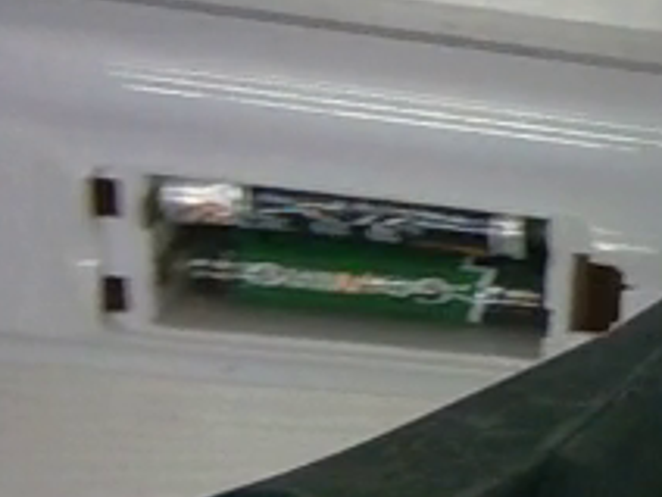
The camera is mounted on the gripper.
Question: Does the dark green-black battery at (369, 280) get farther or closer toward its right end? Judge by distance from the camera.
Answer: closer

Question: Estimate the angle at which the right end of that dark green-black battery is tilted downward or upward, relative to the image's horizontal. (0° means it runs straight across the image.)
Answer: down by 5°

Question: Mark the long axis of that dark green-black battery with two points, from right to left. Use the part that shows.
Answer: (553, 296) and (162, 261)

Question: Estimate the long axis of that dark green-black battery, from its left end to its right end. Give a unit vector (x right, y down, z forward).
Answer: x=0.93, y=0.13, z=-0.34

